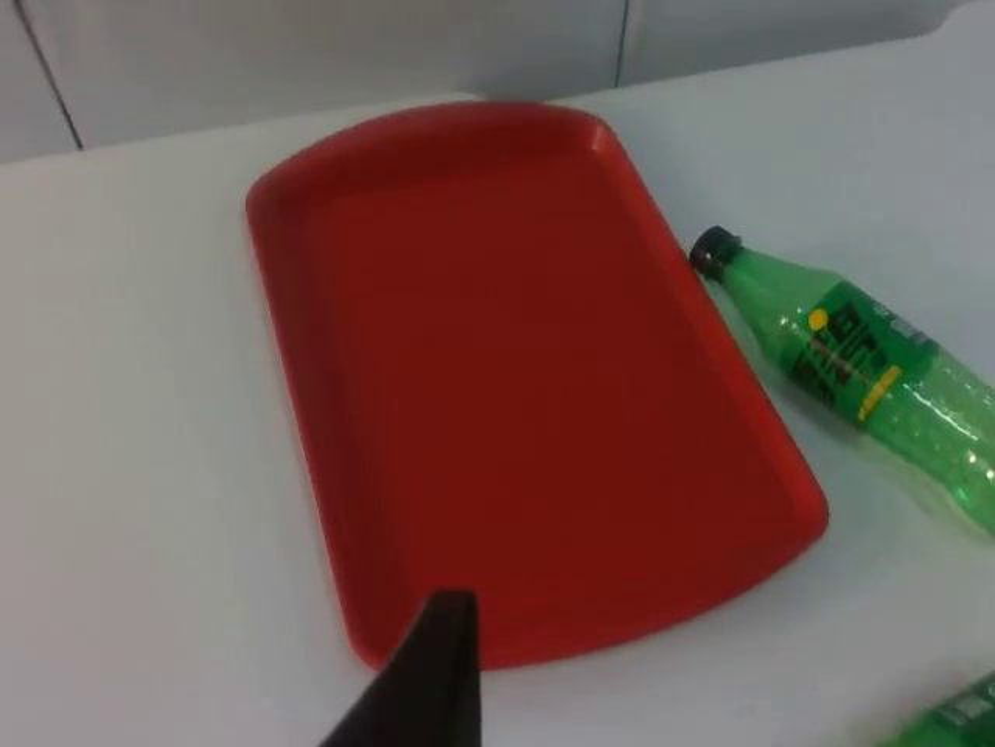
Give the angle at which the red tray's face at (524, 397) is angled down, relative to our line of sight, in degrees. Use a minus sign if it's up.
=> -34
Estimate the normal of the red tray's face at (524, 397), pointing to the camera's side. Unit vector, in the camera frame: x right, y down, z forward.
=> [0.02, -0.58, -0.81]
